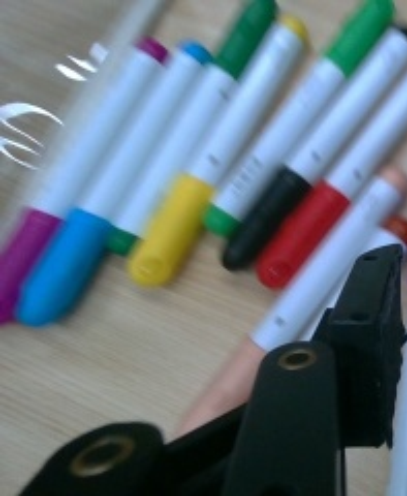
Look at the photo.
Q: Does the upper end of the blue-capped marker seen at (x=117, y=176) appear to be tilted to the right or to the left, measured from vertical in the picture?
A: to the right
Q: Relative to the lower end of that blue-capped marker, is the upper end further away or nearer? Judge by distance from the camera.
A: further away
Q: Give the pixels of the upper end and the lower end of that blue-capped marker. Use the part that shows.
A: (x=195, y=42) and (x=29, y=324)
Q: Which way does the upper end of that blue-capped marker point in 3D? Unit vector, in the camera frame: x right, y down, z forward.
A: (0.41, -0.91, 0.08)
